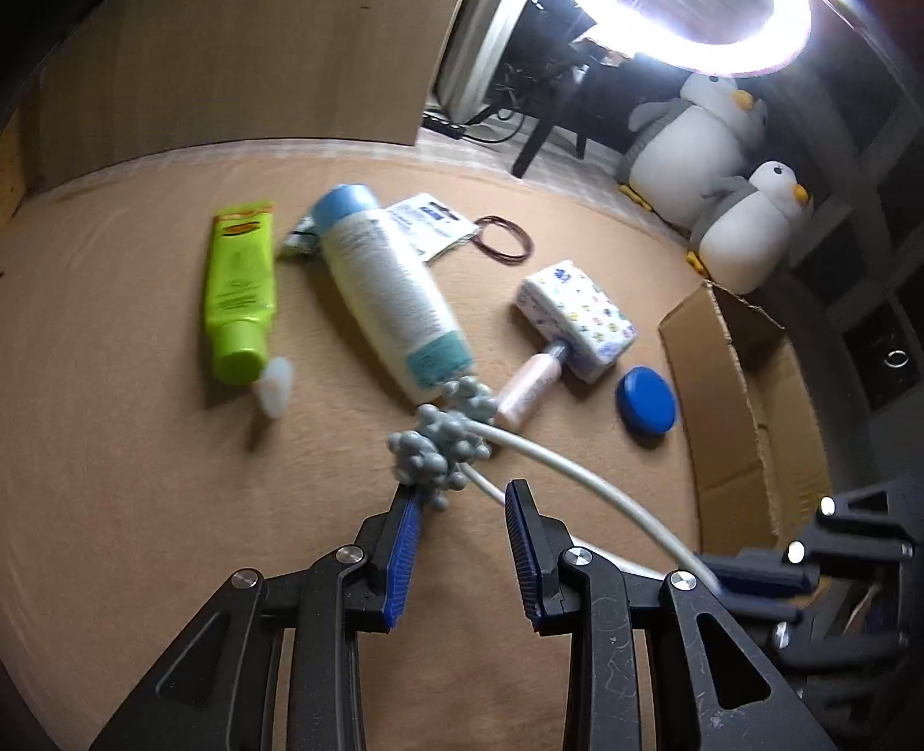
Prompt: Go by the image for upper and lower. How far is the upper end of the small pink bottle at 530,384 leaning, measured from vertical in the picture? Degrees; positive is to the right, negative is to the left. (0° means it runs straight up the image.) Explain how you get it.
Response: Ends: upper 562,342; lower 498,427
Result: 37

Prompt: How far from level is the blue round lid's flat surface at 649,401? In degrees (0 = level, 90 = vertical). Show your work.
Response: Normal (right, down, forward): [0.25, -0.46, -0.85]
Up: [0.28, -0.47, -0.84]
Result: 2 degrees.

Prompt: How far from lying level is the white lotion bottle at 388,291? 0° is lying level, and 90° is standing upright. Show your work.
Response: Ends: upper 331,189; lower 447,393
Axis, lower to upper (right, down, forward): [-0.50, -0.85, 0.14]
Up: [0.28, -0.47, -0.84]
Result: 8 degrees.

